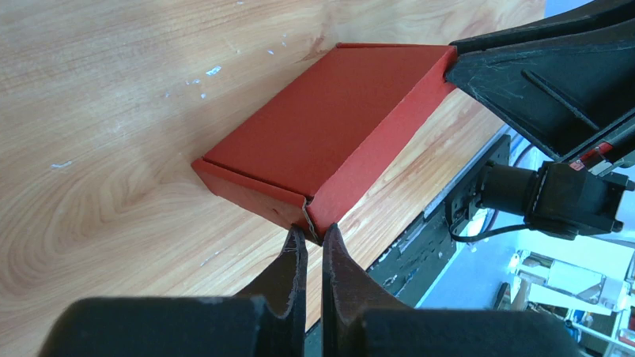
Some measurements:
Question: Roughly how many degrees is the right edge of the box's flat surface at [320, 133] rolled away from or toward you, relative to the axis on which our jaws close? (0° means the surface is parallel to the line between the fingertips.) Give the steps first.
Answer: Normal (right, down, forward): [-0.32, -0.73, -0.61]
Line between the fingertips: [1.00, 0.01, 0.01]
Result: Toward me by 19 degrees

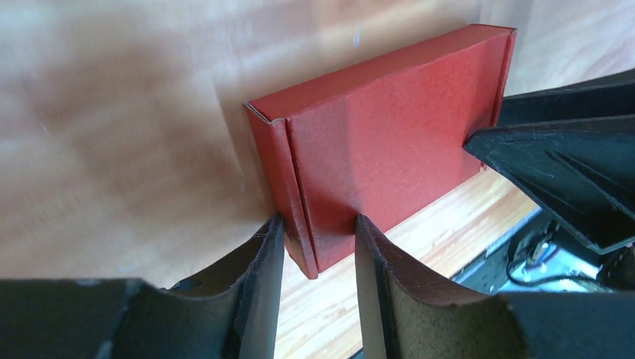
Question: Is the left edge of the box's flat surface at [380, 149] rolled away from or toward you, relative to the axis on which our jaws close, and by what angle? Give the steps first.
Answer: Normal (right, down, forward): [0.52, 0.42, -0.74]
Line between the fingertips: [1.00, 0.01, -0.01]
Result: Toward me by 32 degrees

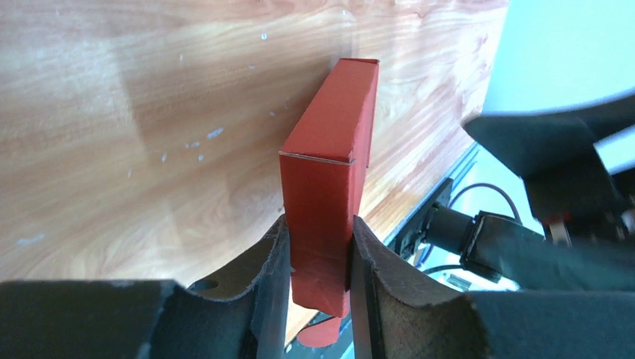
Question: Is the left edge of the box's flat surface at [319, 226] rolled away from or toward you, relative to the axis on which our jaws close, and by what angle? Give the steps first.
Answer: Normal (right, down, forward): [-0.24, 0.53, -0.82]
Line between the fingertips: [1.00, 0.01, -0.01]
Result: Away from me by 13 degrees

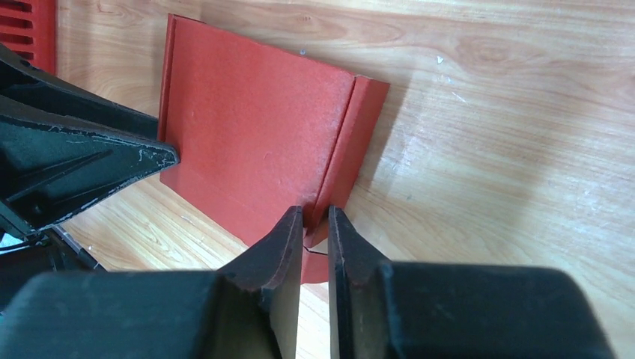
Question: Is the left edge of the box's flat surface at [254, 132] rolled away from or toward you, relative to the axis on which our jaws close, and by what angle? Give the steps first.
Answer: Normal (right, down, forward): [-0.54, 0.16, -0.82]
Line between the fingertips: [1.00, -0.01, -0.01]
Result: Away from me by 33 degrees

